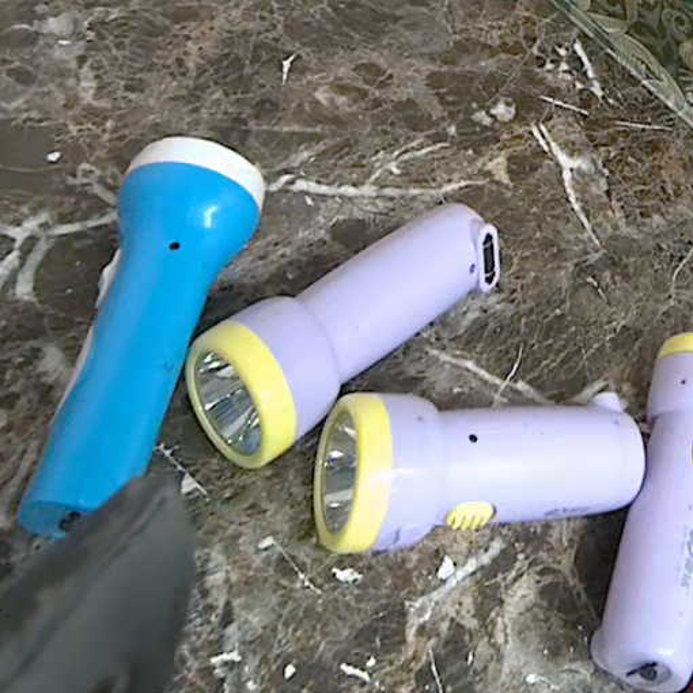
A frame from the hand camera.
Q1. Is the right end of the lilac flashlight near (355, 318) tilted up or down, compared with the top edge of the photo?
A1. up

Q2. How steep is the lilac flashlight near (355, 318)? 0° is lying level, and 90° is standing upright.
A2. 5 degrees

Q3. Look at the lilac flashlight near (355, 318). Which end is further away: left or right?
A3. the right end

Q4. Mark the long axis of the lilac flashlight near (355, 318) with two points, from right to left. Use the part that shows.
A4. (489, 222) and (201, 427)

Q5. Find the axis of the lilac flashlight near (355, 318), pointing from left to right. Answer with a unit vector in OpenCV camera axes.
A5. [0.70, -0.46, 0.54]

